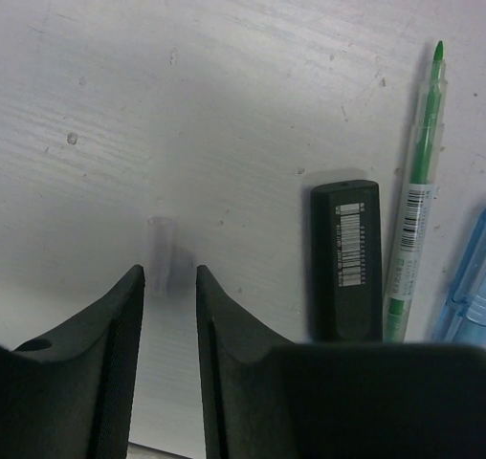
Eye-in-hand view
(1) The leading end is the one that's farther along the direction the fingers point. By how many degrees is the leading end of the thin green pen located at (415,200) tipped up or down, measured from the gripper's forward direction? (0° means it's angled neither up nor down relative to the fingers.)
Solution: Up by 61°
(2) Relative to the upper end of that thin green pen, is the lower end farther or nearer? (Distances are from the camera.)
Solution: Farther
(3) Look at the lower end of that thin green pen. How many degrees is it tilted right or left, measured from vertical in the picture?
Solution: Left by 10°
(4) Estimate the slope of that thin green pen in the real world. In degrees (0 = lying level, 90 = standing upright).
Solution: 2°
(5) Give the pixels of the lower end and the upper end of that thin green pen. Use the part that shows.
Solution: (390,342) and (443,41)
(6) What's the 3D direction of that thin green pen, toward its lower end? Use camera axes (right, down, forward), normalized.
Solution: [-0.02, 0.95, 0.32]
